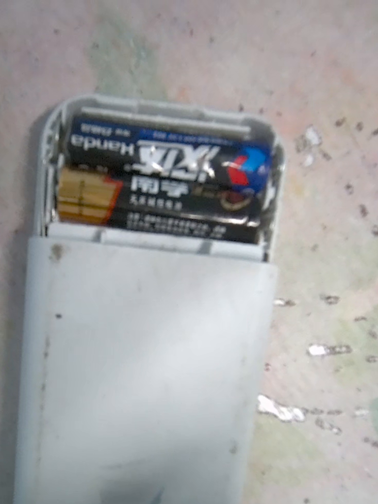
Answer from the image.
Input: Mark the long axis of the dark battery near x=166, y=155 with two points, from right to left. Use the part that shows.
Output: x=269, y=171 and x=65, y=139
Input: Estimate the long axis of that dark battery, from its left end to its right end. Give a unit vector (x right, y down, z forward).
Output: x=0.98, y=0.17, z=0.14
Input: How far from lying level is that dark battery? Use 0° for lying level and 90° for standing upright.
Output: 3°.
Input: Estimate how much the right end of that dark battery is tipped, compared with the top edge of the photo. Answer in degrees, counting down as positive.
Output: 9
